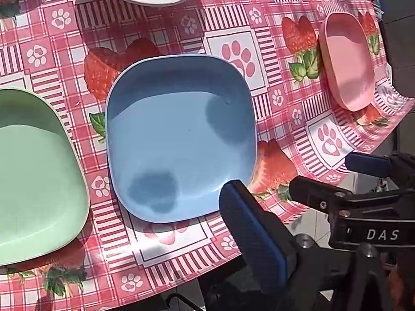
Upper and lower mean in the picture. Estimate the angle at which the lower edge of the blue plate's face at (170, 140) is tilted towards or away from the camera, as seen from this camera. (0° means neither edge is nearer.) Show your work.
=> Normal (right, down, forward): x=0.47, y=0.09, z=-0.88
Result: away by 3 degrees
